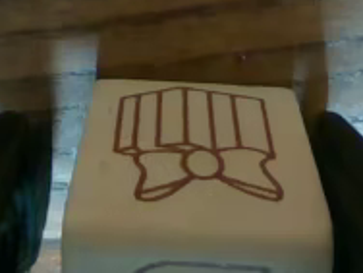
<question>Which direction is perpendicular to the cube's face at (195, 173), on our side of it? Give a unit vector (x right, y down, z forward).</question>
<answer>(0.05, -0.78, -0.62)</answer>
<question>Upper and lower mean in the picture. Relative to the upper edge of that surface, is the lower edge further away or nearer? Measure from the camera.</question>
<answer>Nearer</answer>
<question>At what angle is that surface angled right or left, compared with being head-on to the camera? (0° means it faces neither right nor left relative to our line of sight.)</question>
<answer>Right by 6 degrees</answer>
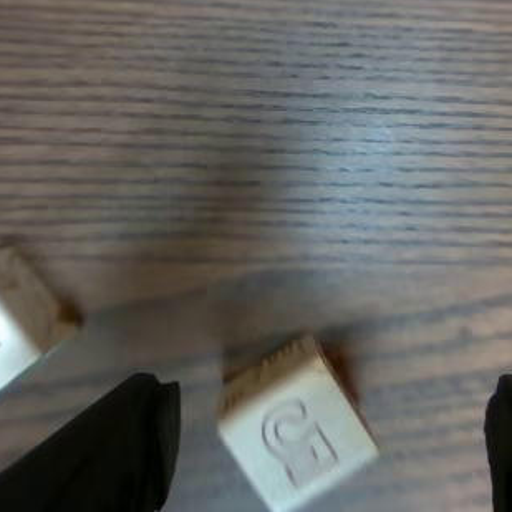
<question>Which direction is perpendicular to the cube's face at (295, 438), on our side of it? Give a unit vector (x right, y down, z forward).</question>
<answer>(-0.01, 0.07, -1.00)</answer>
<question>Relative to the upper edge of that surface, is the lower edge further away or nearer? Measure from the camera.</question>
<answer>Further away</answer>
